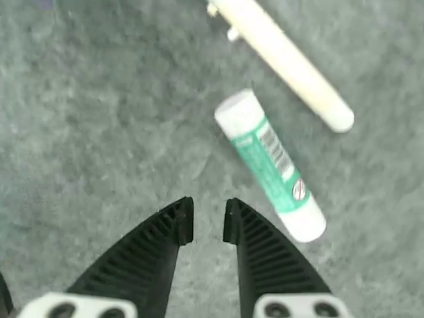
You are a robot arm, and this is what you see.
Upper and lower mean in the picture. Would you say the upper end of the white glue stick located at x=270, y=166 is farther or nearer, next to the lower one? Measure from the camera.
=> nearer
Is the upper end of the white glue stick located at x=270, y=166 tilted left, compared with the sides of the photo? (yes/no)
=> yes
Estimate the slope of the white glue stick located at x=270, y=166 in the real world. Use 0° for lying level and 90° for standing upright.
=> 2 deg
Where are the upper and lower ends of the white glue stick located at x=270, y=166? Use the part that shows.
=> x=230, y=97 and x=313, y=240
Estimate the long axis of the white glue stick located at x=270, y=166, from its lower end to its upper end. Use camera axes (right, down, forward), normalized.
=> (-0.52, -0.80, -0.29)
